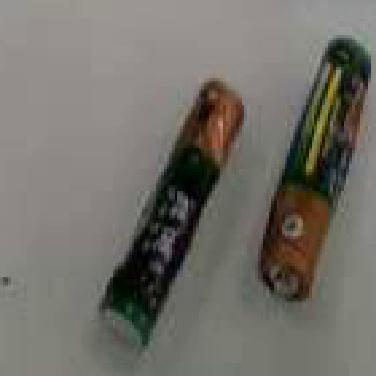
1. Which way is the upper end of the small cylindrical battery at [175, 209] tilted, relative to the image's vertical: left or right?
Right.
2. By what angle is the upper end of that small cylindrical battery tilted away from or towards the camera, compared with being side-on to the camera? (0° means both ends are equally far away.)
Away by 26 degrees.
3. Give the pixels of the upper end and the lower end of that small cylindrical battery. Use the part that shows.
[228, 88] and [120, 332]
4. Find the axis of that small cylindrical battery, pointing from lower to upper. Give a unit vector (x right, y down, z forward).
x=0.46, y=-0.77, z=0.45
